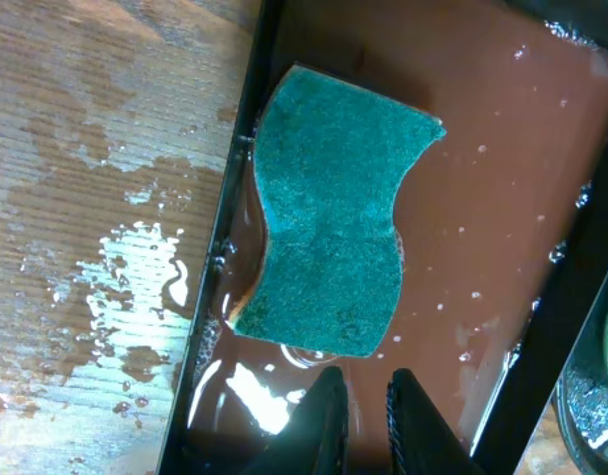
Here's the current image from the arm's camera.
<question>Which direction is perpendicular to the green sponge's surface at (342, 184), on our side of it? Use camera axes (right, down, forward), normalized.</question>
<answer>[0.06, 0.29, -0.95]</answer>
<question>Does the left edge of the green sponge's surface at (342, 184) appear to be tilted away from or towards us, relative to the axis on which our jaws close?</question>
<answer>towards us</answer>
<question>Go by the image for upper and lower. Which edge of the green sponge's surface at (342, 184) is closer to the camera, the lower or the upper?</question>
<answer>the upper edge</answer>
